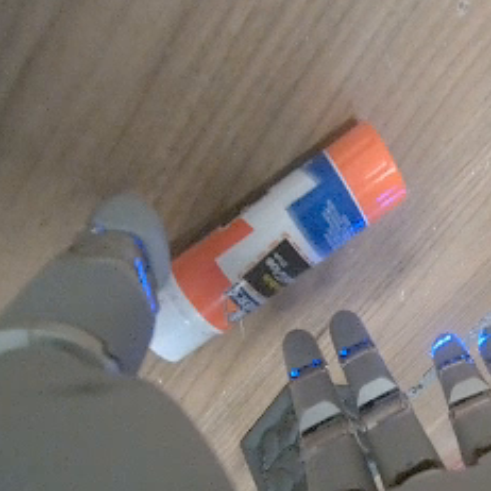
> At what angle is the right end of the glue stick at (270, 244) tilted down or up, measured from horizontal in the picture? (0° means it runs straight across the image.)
39 deg up.
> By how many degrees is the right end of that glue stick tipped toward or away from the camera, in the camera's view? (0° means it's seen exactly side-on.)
6 deg toward.
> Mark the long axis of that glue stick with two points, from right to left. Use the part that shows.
(388, 150) and (146, 343)
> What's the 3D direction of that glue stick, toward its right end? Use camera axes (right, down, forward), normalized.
(0.78, -0.61, -0.14)
